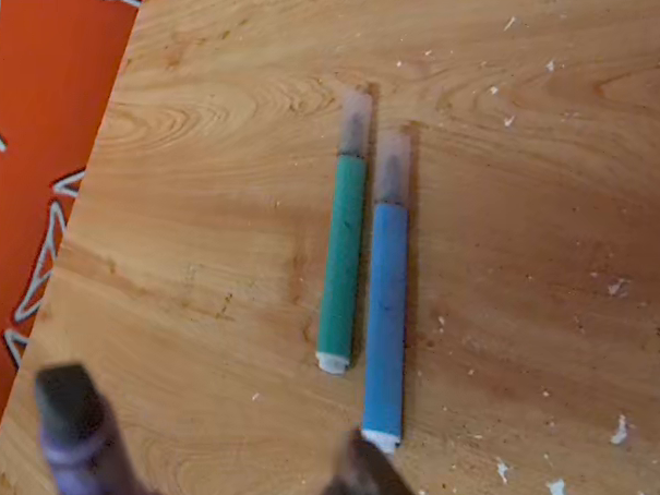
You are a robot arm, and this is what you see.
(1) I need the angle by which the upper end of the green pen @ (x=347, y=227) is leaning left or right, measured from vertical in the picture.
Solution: 6° right
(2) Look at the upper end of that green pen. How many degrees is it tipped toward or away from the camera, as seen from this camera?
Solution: 20° away
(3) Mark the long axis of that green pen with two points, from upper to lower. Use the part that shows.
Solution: (x=361, y=89) and (x=332, y=374)
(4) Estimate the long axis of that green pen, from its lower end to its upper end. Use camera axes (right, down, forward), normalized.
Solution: [0.14, -0.94, 0.30]
